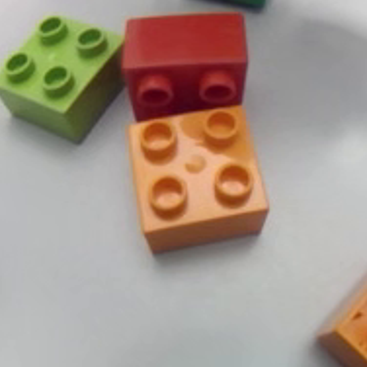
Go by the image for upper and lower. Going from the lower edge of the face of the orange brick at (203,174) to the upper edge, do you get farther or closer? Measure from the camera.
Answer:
farther
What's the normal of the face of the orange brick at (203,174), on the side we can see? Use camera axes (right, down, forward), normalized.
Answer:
x=-0.04, y=-0.41, z=-0.91
